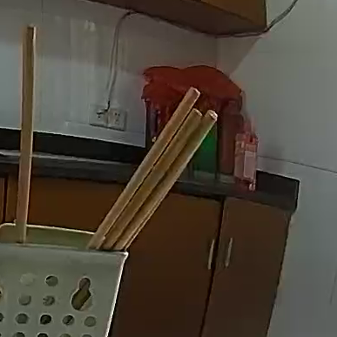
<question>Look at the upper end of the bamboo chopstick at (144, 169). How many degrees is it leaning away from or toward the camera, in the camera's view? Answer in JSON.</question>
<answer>{"direction": "toward", "degrees": 7}</answer>
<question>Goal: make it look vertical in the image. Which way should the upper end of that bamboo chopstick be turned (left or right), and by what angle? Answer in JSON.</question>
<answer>{"turn": "left", "degrees": 33}</answer>
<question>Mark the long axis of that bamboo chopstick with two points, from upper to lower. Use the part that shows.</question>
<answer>(195, 88) and (91, 250)</answer>
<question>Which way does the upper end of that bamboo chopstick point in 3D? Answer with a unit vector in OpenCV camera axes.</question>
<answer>(0.57, -0.81, -0.10)</answer>
